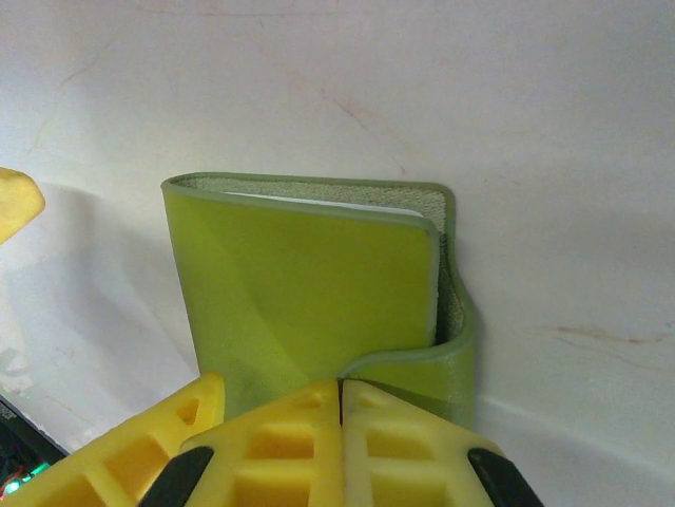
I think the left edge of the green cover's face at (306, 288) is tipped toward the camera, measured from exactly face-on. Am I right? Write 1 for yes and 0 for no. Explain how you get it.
Normal (right, down, forward): (-0.48, 0.39, -0.79)
Result: 0
